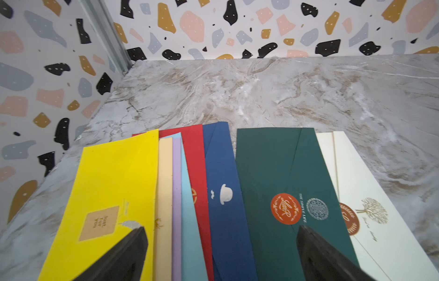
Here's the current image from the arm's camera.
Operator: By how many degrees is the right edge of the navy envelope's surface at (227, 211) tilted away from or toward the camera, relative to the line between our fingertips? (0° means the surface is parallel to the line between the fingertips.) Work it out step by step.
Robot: Normal (right, down, forward): (-0.05, -0.66, -0.75)
Line between the fingertips: (1.00, 0.00, -0.02)
Result: Toward by 2 degrees
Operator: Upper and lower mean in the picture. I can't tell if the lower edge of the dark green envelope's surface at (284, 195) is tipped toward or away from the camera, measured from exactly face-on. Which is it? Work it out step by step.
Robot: Normal (right, down, forward): (-0.07, -0.66, -0.75)
Result: Toward
